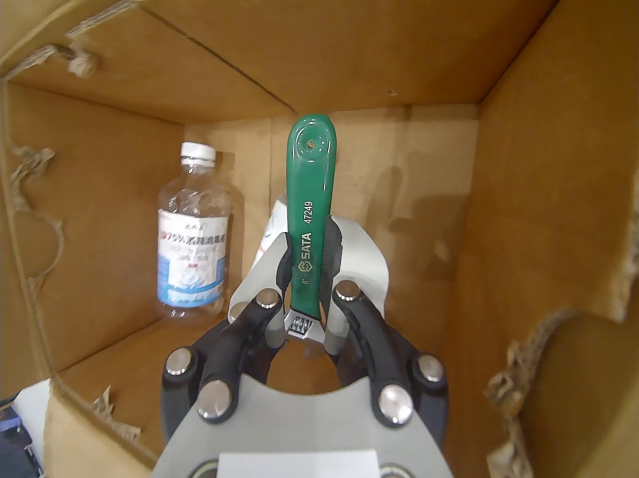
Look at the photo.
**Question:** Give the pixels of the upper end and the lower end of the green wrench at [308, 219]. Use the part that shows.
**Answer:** [313, 113] and [303, 320]

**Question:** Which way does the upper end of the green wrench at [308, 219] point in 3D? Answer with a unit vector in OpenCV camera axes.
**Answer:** x=0.06, y=-0.89, z=-0.45

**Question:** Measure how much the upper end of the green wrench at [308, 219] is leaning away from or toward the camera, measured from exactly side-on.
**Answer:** toward the camera by 26 degrees

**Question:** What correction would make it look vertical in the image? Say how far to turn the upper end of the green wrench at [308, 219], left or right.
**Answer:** turn it left by 3 degrees

